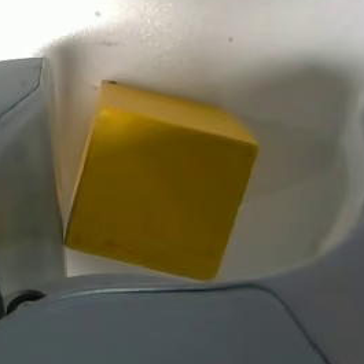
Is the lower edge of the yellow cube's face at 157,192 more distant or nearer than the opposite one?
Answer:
more distant
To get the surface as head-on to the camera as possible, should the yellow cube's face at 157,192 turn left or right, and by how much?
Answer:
turn it left by 6 degrees
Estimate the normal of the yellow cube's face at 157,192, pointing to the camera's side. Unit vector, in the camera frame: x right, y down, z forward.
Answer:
[0.15, 0.25, -0.96]
